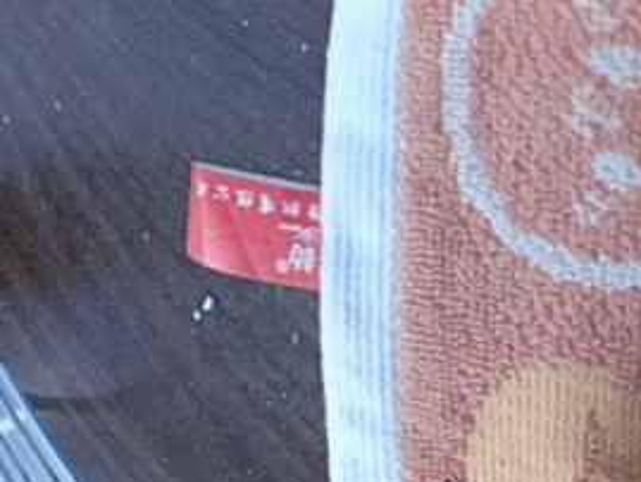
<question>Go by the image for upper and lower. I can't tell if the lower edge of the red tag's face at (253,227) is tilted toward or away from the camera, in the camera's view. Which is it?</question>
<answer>away</answer>
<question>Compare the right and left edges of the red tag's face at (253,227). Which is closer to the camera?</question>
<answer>right</answer>
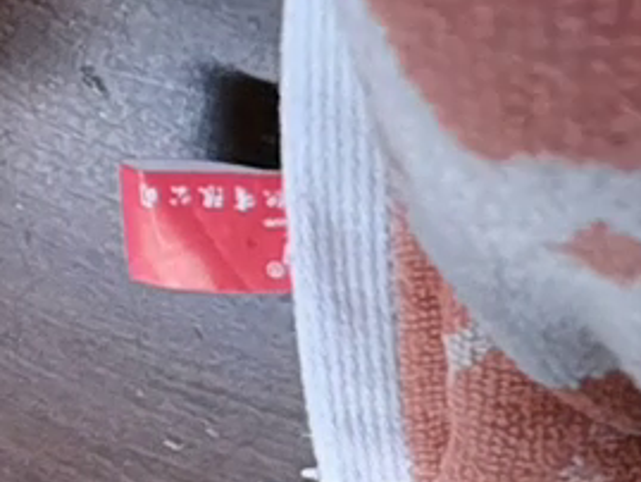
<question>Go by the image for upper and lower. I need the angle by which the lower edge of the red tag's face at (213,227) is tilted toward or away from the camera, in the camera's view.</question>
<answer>away by 23 degrees</answer>
